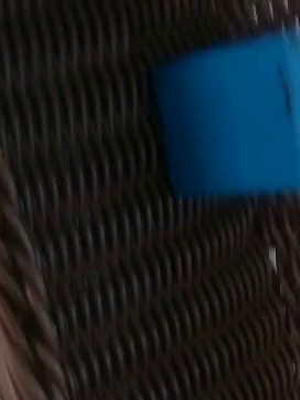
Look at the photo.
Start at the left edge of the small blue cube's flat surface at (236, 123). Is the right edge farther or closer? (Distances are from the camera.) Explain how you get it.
Normal (right, down, forward): x=-0.64, y=0.24, z=-0.73
Result: closer
